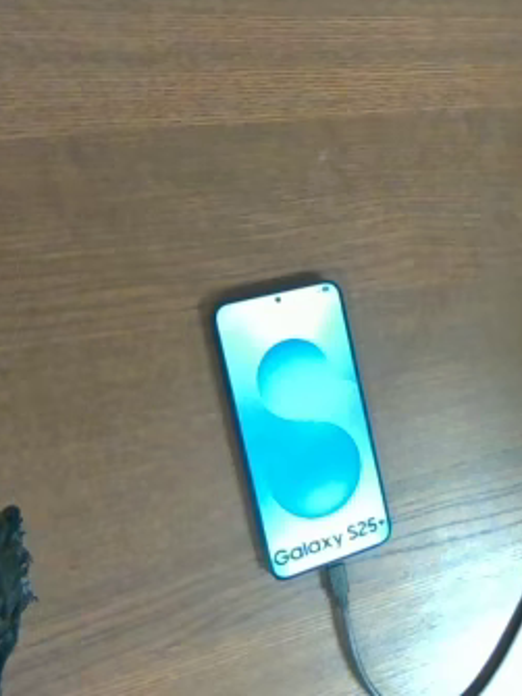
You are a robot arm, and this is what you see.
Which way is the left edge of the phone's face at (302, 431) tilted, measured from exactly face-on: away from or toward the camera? toward the camera
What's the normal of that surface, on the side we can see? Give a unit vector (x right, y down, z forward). [0.22, 0.02, -0.97]
